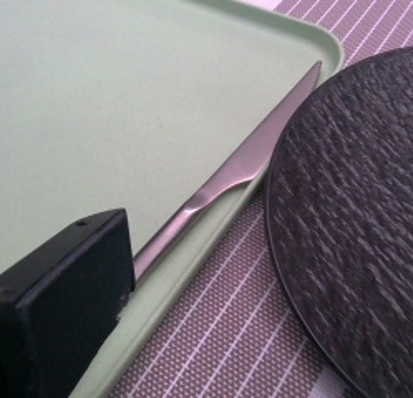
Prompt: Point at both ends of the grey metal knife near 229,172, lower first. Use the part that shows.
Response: 132,278 and 325,68

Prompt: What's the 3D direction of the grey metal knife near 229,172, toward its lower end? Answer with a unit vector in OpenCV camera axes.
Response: [-0.66, 0.73, -0.19]

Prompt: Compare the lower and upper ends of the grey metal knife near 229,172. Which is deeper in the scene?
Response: The upper end

